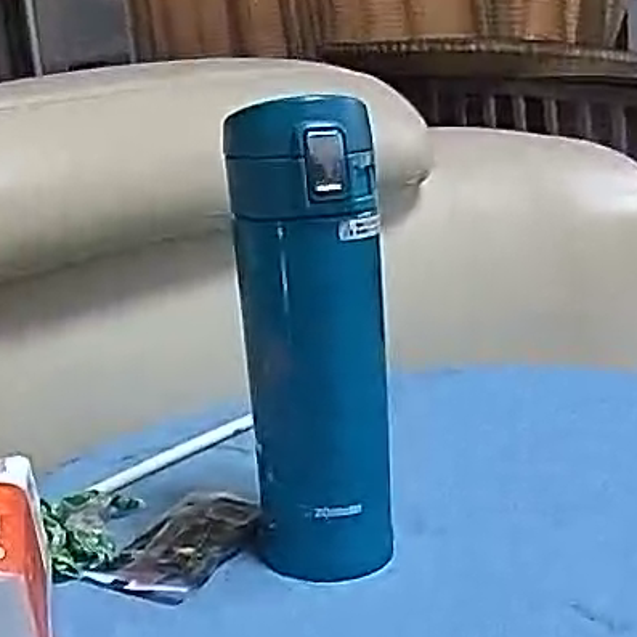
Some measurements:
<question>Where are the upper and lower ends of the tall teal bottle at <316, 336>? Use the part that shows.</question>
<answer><298, 95> and <329, 580></answer>
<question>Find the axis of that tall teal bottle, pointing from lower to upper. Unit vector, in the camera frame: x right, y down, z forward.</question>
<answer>(-0.05, -0.96, -0.26)</answer>
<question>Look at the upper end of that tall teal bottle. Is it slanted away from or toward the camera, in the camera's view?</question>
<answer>toward</answer>
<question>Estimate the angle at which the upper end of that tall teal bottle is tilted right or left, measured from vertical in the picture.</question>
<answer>4 degrees left</answer>
